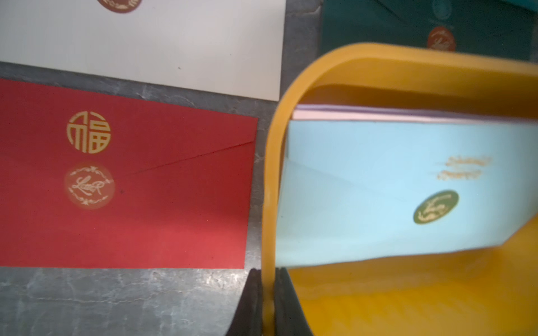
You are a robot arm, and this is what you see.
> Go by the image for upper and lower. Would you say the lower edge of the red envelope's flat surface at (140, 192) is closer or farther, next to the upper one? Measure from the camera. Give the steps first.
Normal (right, down, forward): (0.19, 0.07, -0.98)
Result: farther
